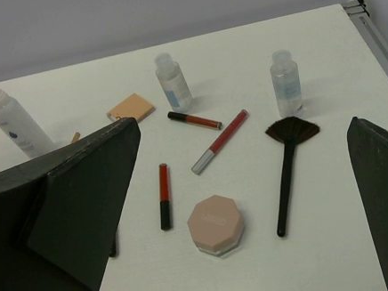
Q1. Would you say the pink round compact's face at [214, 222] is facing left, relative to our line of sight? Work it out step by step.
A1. Normal (right, down, forward): [-0.32, -0.57, -0.76]
Result: yes

